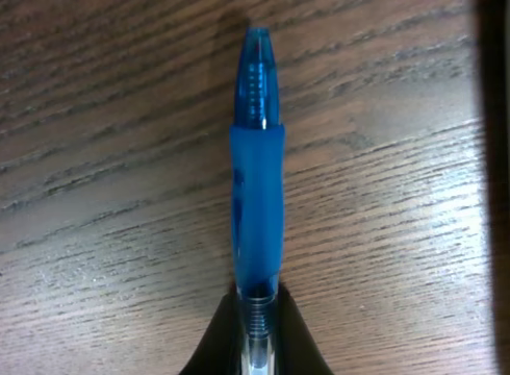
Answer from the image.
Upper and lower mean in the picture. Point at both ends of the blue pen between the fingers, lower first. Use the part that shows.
(256, 373) and (257, 28)
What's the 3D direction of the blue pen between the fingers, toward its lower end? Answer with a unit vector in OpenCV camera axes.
x=0.00, y=0.93, z=0.37
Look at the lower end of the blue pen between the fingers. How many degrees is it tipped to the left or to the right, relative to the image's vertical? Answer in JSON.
{"direction": "none", "degrees": 0}
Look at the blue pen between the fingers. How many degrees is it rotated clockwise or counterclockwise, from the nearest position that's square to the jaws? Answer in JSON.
{"direction": "none", "degrees": 0}
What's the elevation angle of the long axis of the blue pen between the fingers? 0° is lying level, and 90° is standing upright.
6°
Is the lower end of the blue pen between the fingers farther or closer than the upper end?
farther
